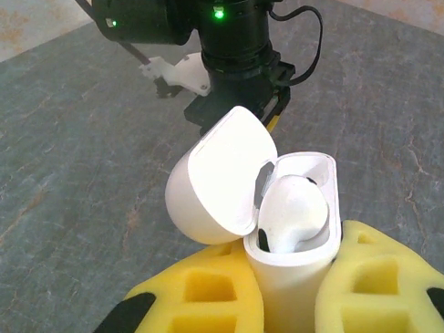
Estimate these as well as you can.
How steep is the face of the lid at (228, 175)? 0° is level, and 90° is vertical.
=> 50°
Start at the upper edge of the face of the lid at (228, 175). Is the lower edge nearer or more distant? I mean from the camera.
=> nearer
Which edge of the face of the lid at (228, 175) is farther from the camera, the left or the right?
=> right
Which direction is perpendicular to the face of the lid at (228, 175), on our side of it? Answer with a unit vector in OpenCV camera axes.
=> x=0.72, y=-0.53, z=-0.45
